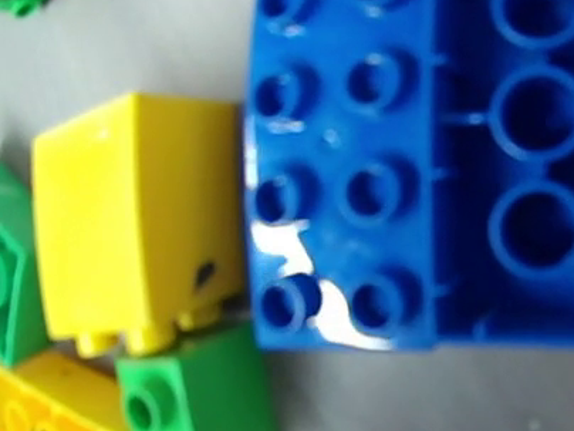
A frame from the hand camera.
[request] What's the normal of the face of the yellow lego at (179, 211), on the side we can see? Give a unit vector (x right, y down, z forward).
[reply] (0.85, -0.09, -0.51)
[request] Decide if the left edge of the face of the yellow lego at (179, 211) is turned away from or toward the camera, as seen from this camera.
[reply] toward
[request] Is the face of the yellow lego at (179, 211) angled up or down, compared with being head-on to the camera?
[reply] up
